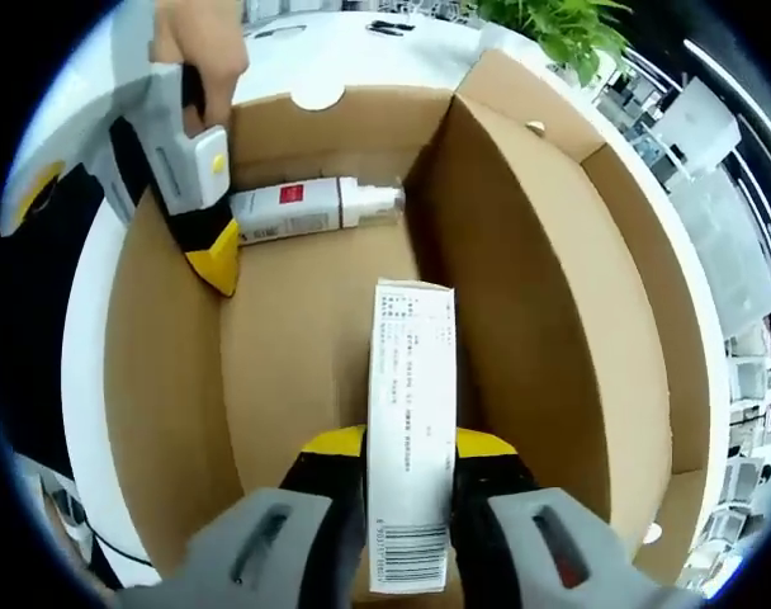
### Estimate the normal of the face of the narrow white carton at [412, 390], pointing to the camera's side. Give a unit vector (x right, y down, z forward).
x=0.04, y=-0.30, z=-0.95

